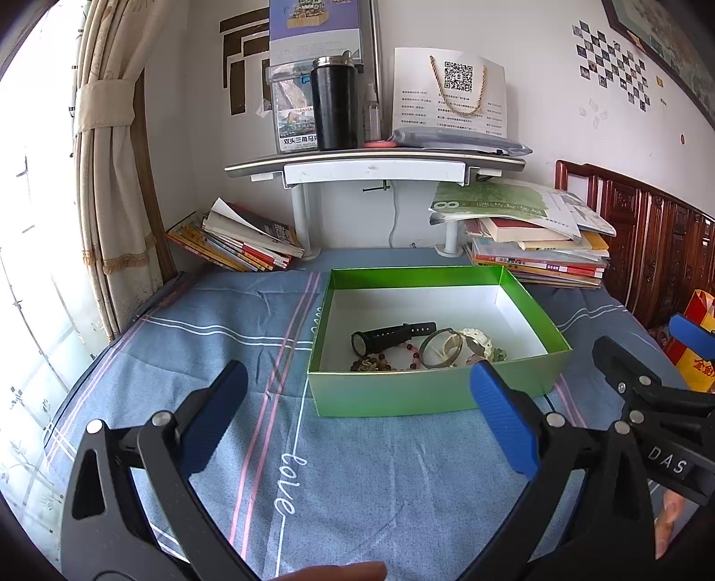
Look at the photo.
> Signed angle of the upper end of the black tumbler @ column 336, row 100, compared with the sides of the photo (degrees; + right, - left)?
-5
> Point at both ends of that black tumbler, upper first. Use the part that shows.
column 333, row 52 and column 340, row 150
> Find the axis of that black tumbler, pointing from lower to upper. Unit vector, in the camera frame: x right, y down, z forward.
x=-0.06, y=-0.83, z=-0.55
